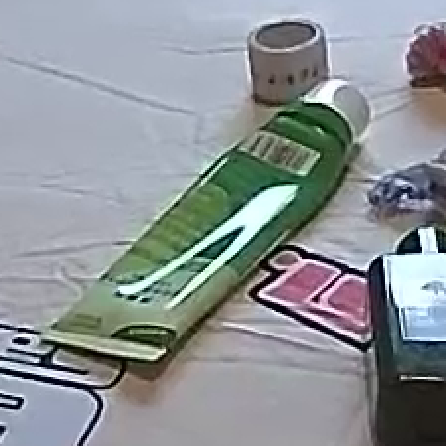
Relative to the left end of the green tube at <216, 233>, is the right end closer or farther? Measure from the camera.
Farther
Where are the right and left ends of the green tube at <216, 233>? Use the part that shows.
<358, 97> and <75, 370>
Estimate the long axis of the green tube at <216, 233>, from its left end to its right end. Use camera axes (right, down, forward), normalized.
(0.54, -0.52, 0.66)
